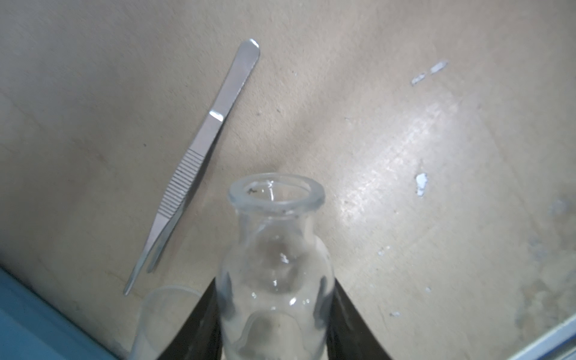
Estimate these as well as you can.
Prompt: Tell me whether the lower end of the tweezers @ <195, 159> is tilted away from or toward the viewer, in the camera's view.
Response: Away from the viewer.

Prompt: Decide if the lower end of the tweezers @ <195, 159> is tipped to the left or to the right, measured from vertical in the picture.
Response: To the left.

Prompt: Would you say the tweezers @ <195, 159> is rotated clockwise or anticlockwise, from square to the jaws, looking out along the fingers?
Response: Clockwise.

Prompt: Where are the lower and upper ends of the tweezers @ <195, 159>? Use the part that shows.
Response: <128, 296> and <254, 40>

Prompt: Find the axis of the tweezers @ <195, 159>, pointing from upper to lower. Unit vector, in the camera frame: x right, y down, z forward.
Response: [-0.50, 0.86, 0.11]

